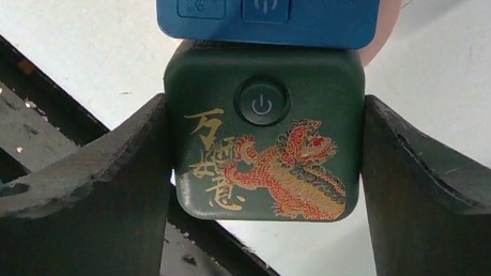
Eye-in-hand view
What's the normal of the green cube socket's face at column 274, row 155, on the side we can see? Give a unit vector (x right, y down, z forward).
[-0.09, 0.48, -0.87]
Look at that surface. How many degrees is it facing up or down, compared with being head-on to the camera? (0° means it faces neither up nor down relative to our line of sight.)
down by 31 deg
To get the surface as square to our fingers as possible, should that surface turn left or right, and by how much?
turn it right by 2 deg
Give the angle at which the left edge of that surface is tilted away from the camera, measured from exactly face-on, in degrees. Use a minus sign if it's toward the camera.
2
